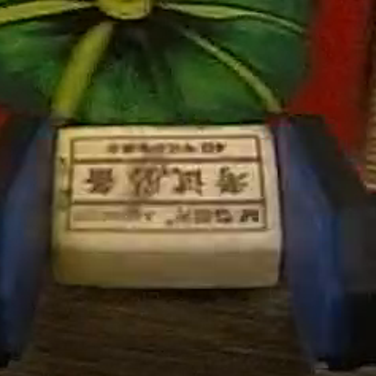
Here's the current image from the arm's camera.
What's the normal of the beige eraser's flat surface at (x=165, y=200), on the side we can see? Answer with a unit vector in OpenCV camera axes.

[0.00, -0.63, -0.78]

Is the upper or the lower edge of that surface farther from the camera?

the upper edge

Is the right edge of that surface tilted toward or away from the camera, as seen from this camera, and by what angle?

toward the camera by 1°

